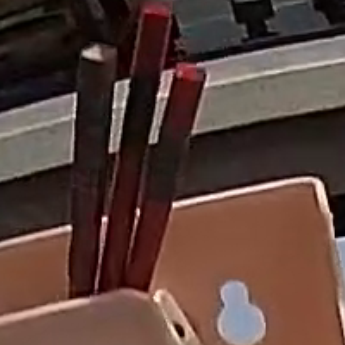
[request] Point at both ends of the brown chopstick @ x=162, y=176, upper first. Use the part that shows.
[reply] x=192, y=63 and x=134, y=290
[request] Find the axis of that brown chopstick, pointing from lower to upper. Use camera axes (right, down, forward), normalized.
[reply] (0.20, -0.79, -0.58)
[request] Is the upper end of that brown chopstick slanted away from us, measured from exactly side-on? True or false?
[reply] false
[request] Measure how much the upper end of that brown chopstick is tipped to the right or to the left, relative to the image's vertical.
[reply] 14 degrees right
